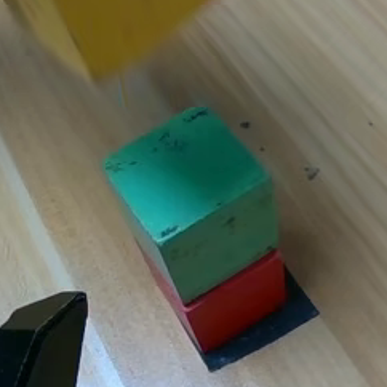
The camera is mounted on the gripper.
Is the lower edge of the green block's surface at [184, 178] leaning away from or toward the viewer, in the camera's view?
Toward
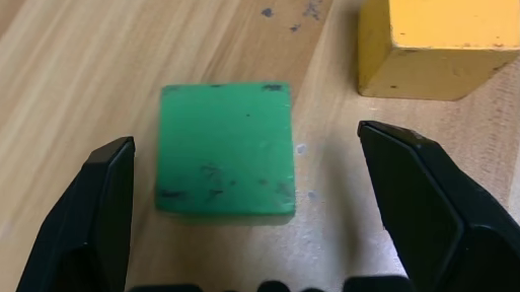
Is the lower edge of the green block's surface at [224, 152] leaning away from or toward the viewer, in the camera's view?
Toward
